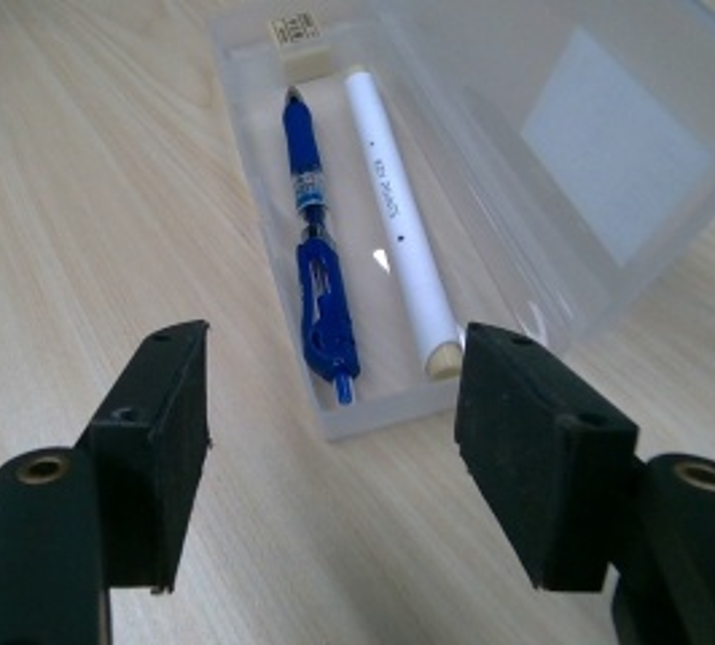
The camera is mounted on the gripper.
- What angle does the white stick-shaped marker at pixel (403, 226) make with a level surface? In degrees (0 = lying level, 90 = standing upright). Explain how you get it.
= Ends: lower (448, 377); upper (355, 68)
Axis, upper to lower (right, down, forward): (0.17, 0.82, -0.54)
Up: (-0.04, -0.54, -0.84)
Result: 0°
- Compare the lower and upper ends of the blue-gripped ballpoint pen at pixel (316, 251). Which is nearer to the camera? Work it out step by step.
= Ends: upper (294, 89); lower (338, 405)
Axis, lower to upper (right, down, forward): (-0.14, -0.82, 0.55)
Result: The lower end
